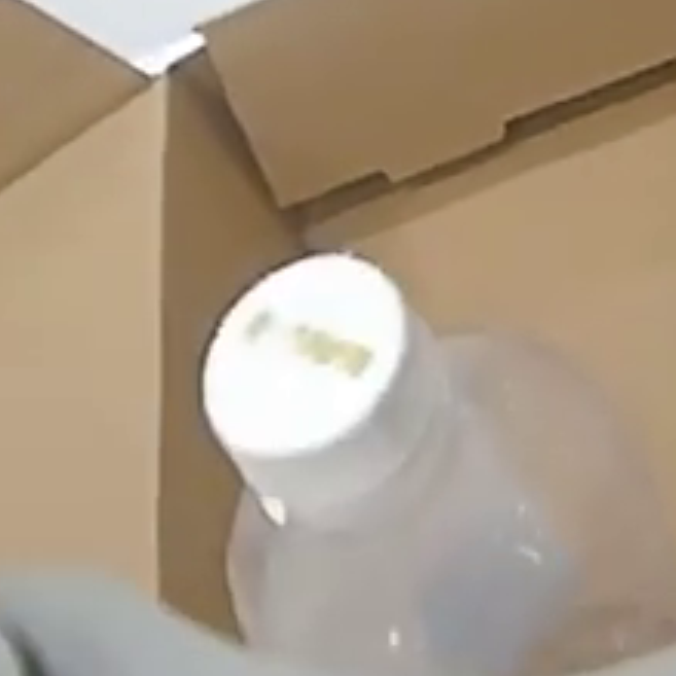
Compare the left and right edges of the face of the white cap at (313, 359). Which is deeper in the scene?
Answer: The left edge
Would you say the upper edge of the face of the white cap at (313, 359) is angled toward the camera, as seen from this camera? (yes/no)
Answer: No
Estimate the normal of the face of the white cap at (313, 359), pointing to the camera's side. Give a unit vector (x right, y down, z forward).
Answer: [-0.32, -0.46, -0.83]
